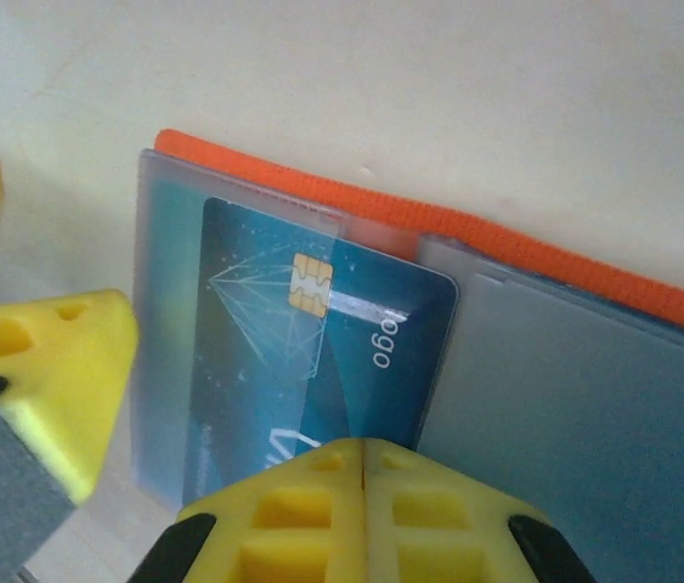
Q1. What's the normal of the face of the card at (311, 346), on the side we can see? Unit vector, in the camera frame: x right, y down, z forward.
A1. x=-0.51, y=0.25, z=-0.83

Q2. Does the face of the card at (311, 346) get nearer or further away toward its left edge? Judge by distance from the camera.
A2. Further away

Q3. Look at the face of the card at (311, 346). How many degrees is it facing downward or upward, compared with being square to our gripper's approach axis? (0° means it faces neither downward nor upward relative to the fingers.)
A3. 10 deg upward

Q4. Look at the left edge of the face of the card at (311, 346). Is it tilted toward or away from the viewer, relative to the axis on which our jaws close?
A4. Away from the viewer

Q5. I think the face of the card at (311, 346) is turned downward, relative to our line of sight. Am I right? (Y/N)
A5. Y

